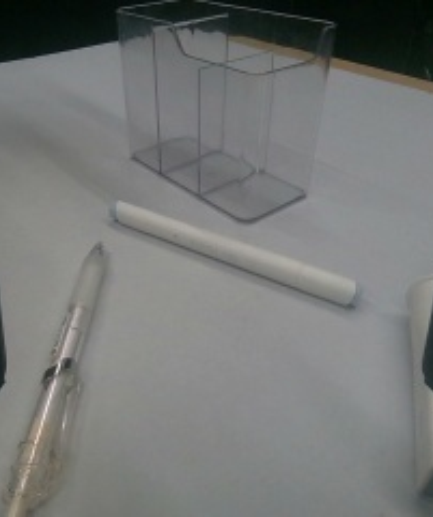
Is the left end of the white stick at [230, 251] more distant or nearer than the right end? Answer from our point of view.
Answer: More distant.
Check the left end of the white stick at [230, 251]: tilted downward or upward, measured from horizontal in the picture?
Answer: Up.
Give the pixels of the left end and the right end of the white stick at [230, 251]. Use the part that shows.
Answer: [111, 210] and [358, 296]
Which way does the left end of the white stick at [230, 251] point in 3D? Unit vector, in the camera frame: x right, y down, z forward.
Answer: (-0.87, -0.32, 0.37)
